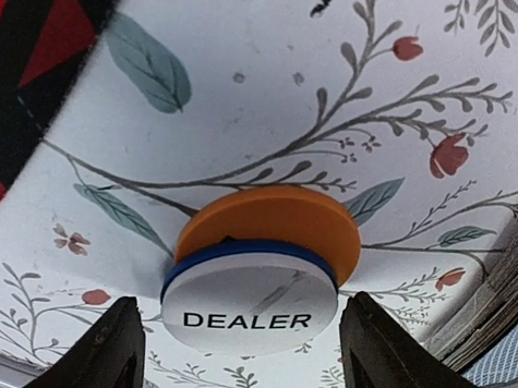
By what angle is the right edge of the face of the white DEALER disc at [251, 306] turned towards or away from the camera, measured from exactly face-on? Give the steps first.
Normal (right, down, forward): [0.08, 0.58, -0.81]
Result: Away by 5 deg
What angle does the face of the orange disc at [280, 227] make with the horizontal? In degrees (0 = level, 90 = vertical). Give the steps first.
Normal (right, down, forward): [0.09, 0.58, -0.81]
Up: [0.09, 0.63, -0.77]
Result: 3 deg
